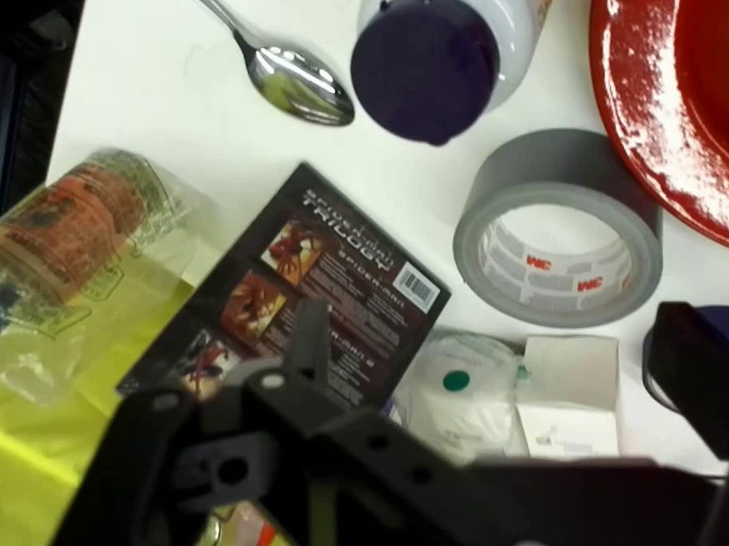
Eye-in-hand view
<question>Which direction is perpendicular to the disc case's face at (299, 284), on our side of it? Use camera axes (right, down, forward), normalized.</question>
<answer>(0.42, -0.10, -0.90)</answer>
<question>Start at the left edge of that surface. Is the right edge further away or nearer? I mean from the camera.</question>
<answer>further away</answer>
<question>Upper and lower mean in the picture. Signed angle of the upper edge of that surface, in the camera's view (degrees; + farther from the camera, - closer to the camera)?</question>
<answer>5</answer>
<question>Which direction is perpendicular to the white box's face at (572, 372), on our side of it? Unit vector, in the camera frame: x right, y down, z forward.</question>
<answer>(-0.28, -0.73, -0.63)</answer>
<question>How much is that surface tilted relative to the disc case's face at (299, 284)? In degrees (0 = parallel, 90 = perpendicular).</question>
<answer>59 deg</answer>
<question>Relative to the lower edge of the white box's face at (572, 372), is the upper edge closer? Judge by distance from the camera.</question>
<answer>no</answer>
